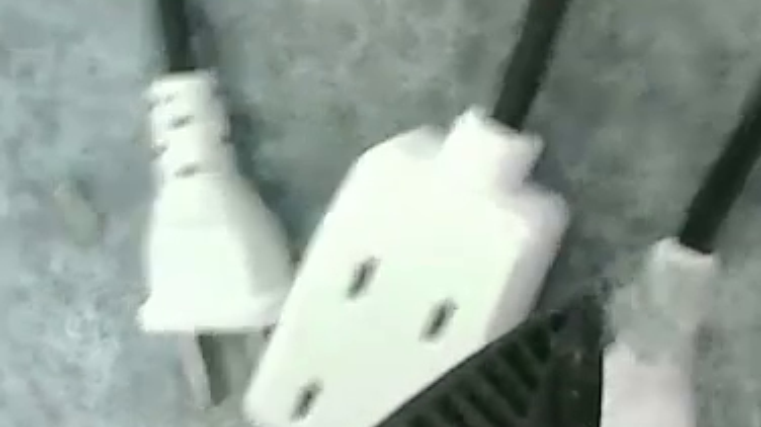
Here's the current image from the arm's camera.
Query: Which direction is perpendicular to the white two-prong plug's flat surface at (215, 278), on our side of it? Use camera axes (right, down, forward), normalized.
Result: (-0.41, 0.15, -0.90)
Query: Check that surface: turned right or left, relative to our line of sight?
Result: Left.
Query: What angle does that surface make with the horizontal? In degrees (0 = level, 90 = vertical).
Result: 6 deg.
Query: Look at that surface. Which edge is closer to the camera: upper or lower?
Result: Upper.
